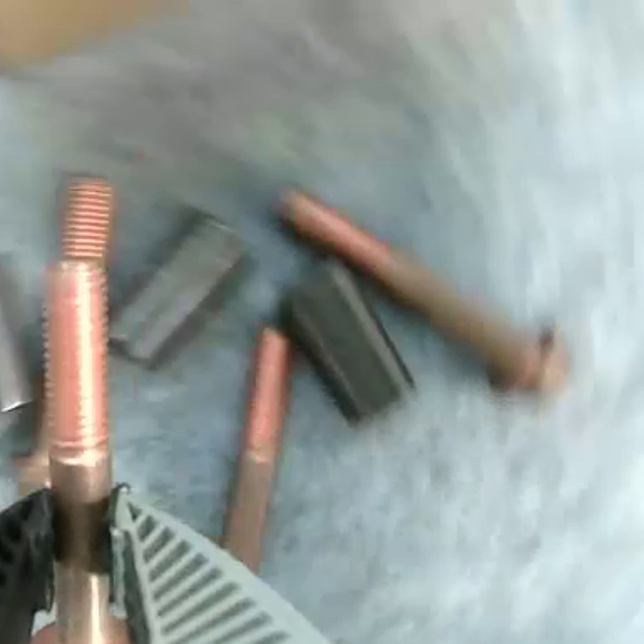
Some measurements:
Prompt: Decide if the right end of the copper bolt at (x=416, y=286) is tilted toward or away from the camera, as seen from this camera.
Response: away

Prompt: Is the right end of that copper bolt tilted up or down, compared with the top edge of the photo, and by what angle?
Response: 36 deg down

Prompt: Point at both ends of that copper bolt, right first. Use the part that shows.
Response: (x=558, y=389) and (x=285, y=193)

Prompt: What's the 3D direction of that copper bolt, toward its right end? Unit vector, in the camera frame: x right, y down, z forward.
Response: x=0.79, y=0.59, z=0.18

